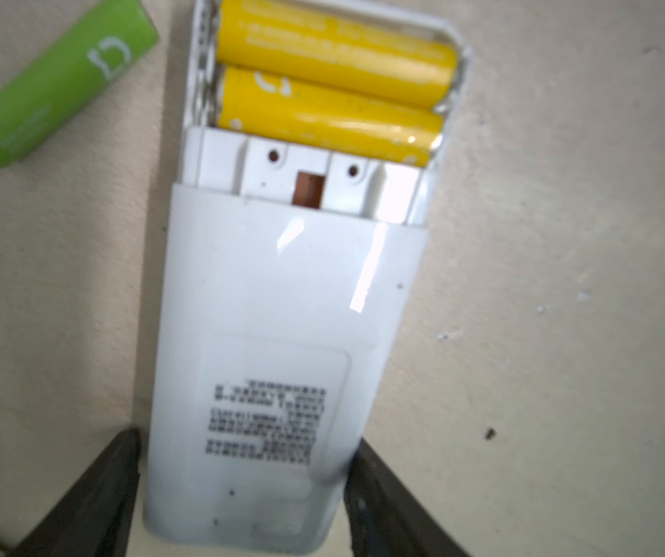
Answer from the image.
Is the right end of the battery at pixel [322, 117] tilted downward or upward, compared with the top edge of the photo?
Down.

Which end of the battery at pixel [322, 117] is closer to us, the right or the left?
Left.

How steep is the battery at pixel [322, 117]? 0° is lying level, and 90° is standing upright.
1°.

